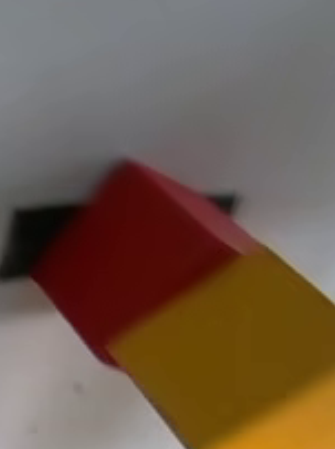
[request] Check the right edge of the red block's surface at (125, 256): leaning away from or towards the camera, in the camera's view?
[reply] Towards
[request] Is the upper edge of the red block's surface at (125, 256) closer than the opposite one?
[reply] Nope
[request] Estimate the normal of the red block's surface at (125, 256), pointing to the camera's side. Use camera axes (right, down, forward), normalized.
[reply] [-0.59, -0.39, -0.70]
